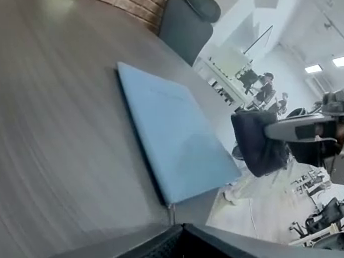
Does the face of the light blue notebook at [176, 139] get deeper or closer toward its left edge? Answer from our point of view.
Closer.
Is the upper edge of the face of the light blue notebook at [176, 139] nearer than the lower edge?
No.
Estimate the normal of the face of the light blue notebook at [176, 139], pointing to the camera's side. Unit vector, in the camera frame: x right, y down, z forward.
(0.56, -0.64, -0.53)
